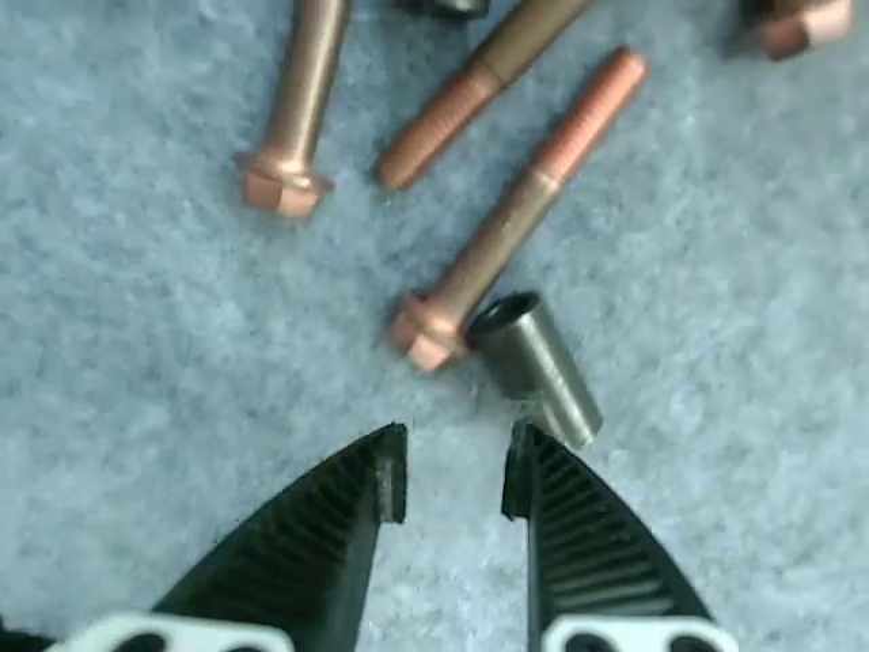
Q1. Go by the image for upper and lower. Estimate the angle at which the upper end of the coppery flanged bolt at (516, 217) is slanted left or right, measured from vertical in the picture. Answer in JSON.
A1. {"direction": "right", "degrees": 37}

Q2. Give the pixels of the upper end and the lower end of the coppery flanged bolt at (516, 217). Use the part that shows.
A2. (639, 55) and (409, 358)

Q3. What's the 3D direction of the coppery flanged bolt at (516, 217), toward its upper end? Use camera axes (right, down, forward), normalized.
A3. (0.59, -0.78, -0.19)

